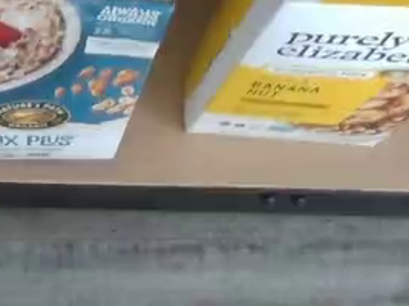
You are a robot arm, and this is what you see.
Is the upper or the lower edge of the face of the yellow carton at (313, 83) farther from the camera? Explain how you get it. Normal (right, down, forward): x=-0.03, y=0.95, z=-0.32
Result: lower
